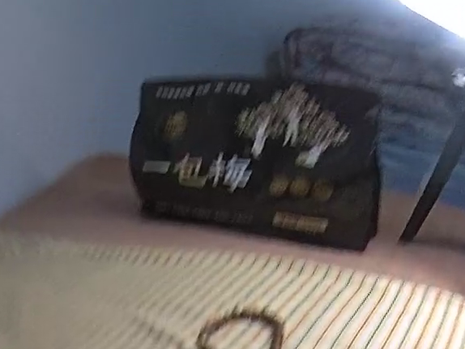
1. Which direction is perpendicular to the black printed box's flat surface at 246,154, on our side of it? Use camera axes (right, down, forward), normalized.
x=-0.40, y=-0.19, z=-0.89
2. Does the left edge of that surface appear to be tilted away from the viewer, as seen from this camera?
yes
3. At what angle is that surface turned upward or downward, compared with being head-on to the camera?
upward by 15°
